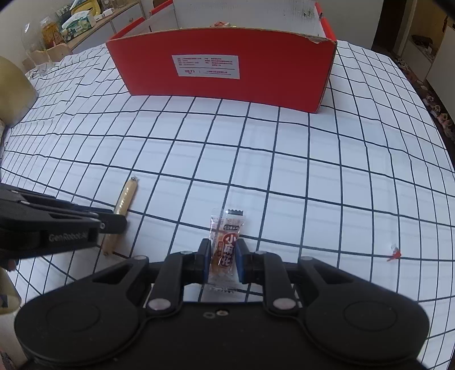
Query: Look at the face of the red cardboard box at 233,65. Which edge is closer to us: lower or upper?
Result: The upper edge.
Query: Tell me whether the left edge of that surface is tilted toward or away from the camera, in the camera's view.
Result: Away from the camera.
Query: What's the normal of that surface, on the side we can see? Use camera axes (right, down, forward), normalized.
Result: (-0.25, 0.90, -0.36)
